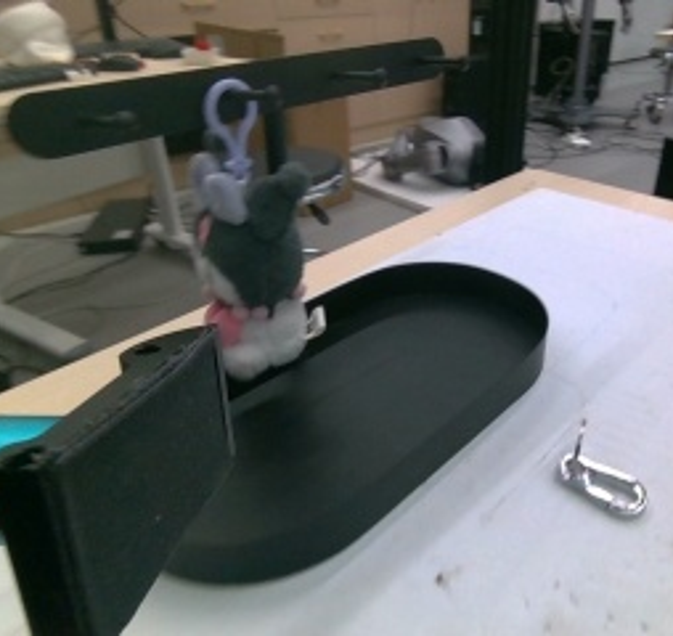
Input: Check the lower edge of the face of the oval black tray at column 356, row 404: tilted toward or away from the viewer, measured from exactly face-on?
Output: Toward.
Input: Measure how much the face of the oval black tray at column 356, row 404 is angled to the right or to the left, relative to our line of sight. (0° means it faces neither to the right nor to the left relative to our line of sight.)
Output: Left by 7 degrees.
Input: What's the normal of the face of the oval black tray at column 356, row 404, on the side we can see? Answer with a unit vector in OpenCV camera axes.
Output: (-0.09, -0.85, -0.53)
